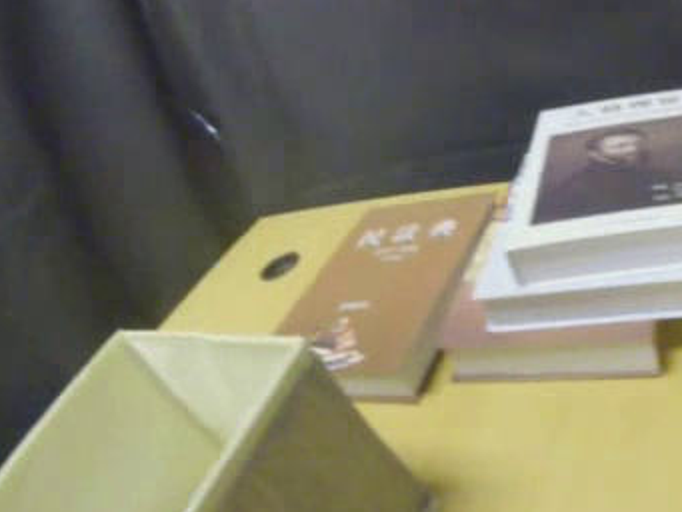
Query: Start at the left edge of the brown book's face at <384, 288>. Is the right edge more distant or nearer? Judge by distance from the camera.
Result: nearer
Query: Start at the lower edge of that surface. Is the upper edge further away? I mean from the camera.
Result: yes
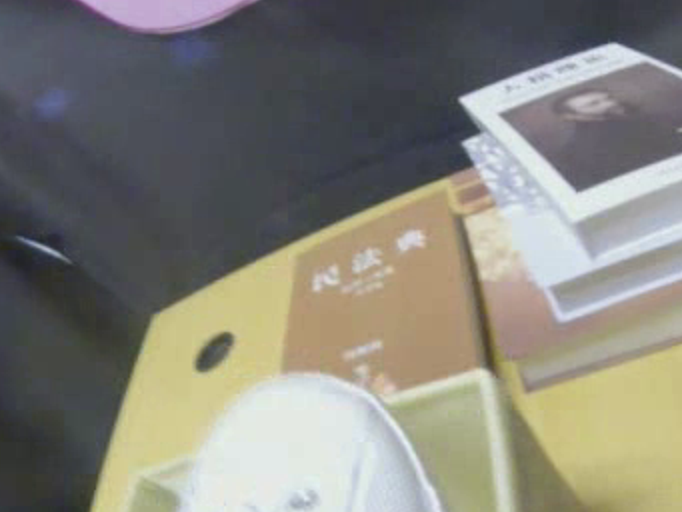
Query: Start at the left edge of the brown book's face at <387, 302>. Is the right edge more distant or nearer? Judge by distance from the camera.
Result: nearer
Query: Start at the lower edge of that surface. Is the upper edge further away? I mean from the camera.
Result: yes
